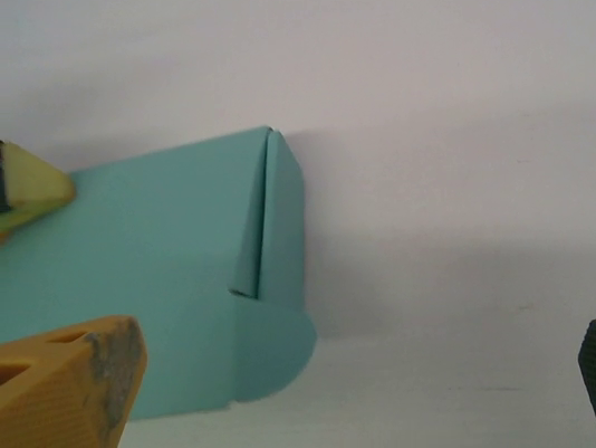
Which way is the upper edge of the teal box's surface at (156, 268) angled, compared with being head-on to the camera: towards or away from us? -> Away
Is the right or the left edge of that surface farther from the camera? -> Left
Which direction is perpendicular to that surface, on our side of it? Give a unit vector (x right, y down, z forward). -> (-0.38, -0.44, -0.81)
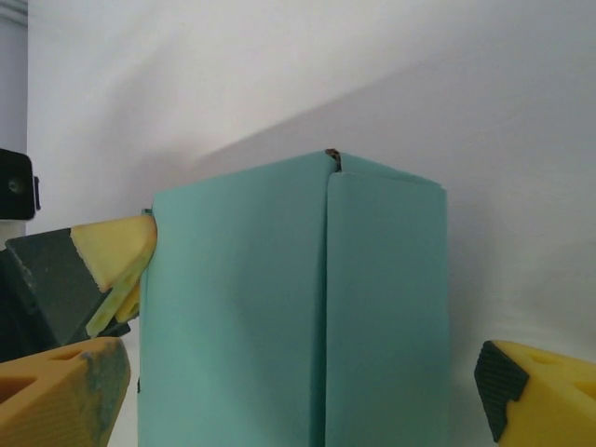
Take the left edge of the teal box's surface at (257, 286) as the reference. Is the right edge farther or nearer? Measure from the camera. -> Nearer
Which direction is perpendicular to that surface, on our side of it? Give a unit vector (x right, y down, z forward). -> (-0.80, -0.07, -0.60)
